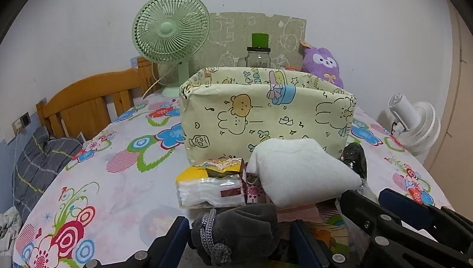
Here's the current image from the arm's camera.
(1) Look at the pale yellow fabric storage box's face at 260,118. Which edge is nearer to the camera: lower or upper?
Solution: the upper edge
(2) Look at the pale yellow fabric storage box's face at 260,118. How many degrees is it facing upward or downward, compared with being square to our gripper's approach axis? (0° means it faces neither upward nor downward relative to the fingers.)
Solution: 26° downward
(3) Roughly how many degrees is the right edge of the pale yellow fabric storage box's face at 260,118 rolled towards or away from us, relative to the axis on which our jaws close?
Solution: 3° away from us
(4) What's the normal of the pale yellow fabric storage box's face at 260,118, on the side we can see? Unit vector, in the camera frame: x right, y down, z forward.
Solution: (0.05, 0.49, -0.87)
